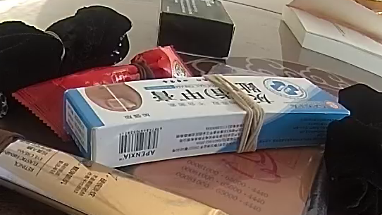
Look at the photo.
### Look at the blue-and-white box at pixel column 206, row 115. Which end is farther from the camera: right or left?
Right.

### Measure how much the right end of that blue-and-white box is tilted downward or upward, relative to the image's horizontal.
3 deg up.

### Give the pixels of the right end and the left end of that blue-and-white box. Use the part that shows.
column 348, row 116 and column 65, row 131

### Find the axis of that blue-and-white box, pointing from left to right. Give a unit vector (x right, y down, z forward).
(0.91, -0.08, 0.41)

